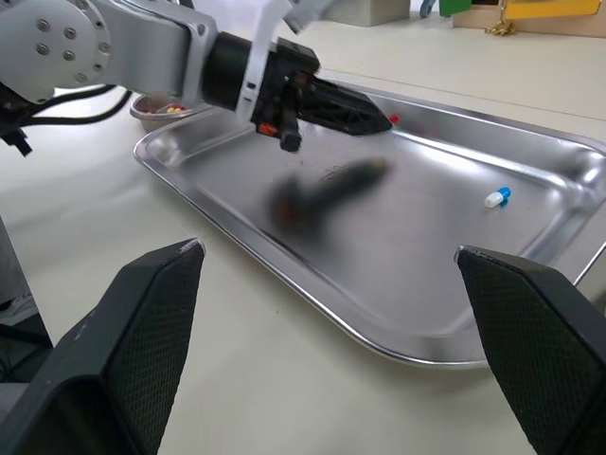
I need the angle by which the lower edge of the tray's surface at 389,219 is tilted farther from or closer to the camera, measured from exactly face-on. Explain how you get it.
Normal (right, down, forward): x=-0.10, y=-0.79, z=-0.61
Result: Closer by 53 degrees.
